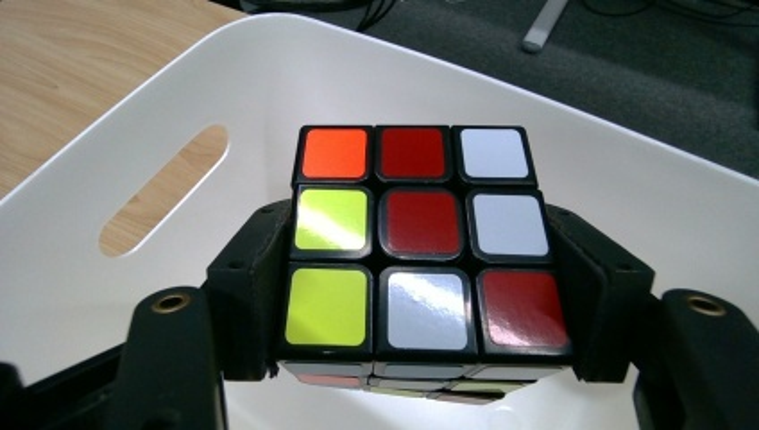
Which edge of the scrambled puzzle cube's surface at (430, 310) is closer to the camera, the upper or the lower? the lower edge
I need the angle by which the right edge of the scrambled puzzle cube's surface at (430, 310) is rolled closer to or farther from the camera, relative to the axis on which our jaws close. 1 deg closer to the camera
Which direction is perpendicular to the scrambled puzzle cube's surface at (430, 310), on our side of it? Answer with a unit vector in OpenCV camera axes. [-0.01, -0.49, -0.87]
